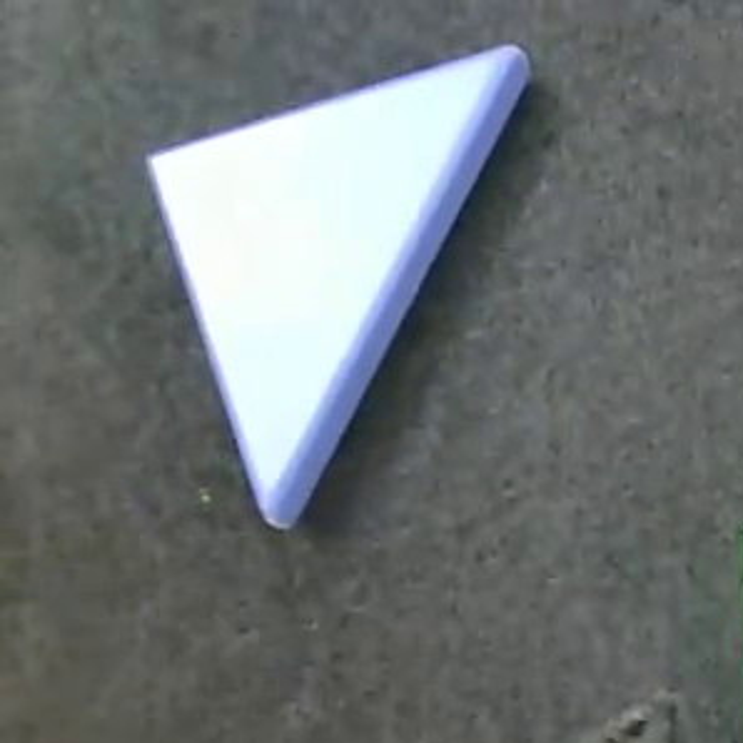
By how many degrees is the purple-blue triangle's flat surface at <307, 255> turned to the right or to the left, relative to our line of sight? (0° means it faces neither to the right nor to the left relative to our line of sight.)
20° to the left
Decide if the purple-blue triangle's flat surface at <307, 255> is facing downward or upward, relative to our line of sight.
Upward
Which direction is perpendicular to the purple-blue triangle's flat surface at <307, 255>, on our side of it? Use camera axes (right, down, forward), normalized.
[-0.29, -0.19, -0.94]
